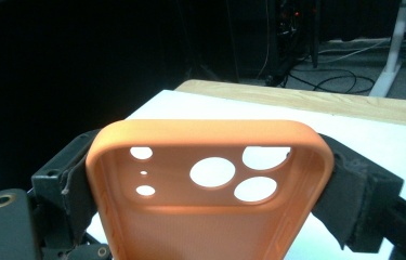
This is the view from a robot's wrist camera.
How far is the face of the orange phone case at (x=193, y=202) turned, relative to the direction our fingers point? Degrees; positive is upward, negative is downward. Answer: -14
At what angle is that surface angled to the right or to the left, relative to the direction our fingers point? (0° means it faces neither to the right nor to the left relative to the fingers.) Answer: 2° to the left.
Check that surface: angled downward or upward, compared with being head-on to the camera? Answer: Downward.
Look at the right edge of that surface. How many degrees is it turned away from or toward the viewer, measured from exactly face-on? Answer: 2° away from the viewer.
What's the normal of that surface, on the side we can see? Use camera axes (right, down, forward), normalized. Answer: x=0.07, y=0.53, z=-0.85
